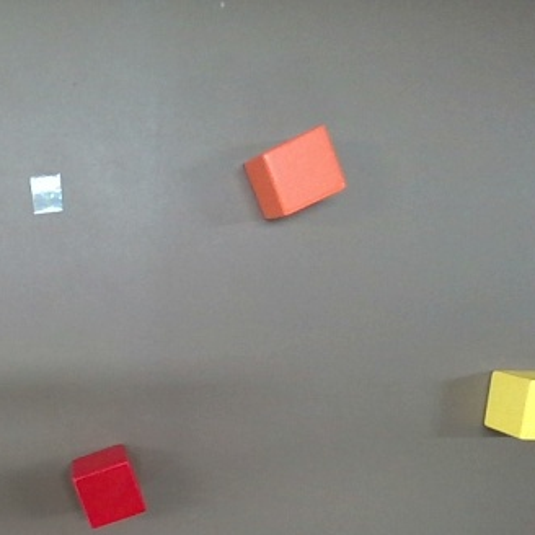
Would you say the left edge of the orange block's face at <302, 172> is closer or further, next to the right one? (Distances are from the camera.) Closer
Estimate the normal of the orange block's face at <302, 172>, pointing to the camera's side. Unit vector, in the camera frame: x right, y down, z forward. [0.28, 0.02, -0.96]
